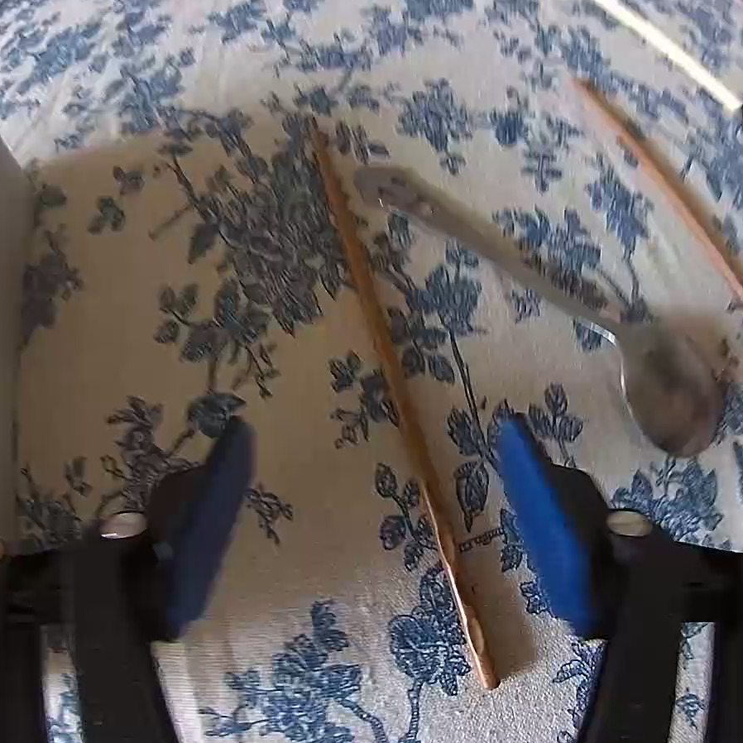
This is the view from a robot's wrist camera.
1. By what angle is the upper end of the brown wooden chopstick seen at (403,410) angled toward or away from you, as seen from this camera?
away by 21°
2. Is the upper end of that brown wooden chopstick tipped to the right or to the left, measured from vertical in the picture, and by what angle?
left by 17°
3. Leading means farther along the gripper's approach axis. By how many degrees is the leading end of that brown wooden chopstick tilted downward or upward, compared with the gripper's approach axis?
up by 45°
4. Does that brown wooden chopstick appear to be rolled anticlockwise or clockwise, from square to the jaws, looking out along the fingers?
anticlockwise
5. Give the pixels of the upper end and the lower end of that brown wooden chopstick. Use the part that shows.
(315,127) and (492,688)
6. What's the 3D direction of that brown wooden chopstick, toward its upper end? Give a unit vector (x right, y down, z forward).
[-0.27, -0.90, 0.34]
